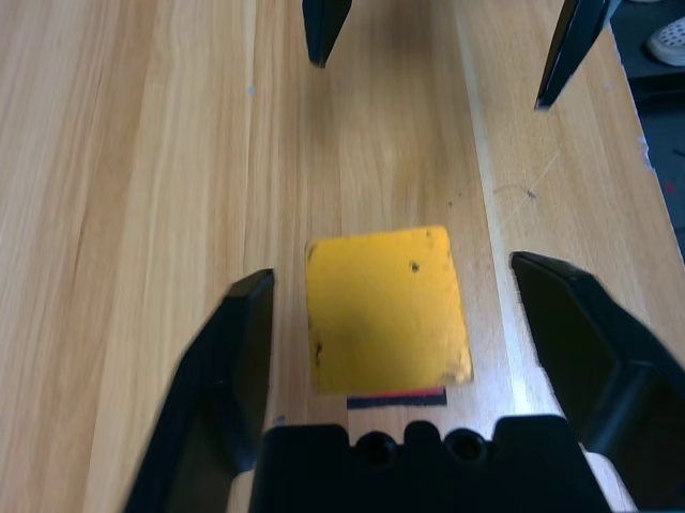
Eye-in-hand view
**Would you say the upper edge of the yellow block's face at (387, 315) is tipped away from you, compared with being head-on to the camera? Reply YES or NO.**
YES

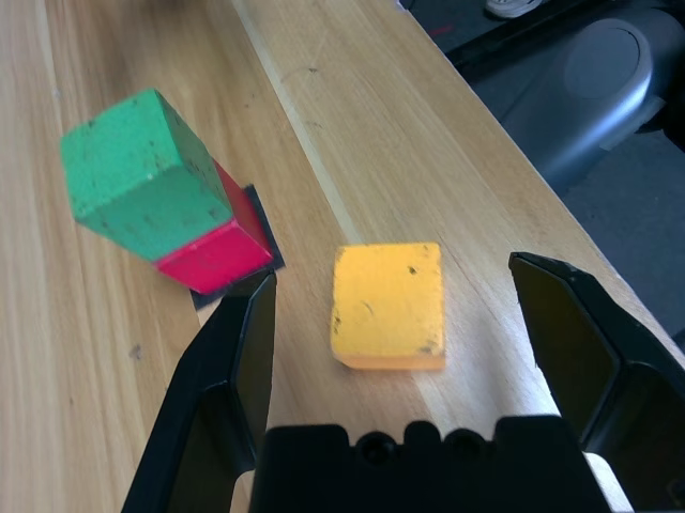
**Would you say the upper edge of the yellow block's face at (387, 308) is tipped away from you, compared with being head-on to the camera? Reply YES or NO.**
YES

